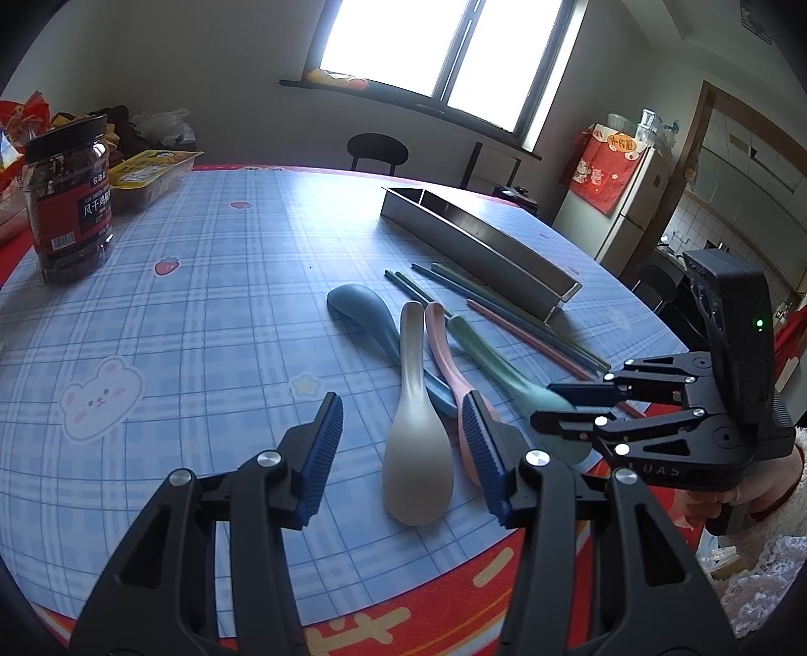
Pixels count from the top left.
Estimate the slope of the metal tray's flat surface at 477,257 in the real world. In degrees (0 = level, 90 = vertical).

82 degrees

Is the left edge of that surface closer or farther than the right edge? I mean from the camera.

farther

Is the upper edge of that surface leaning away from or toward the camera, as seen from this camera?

toward the camera

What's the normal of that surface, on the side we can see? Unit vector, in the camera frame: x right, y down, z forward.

x=-0.71, y=0.40, z=-0.58

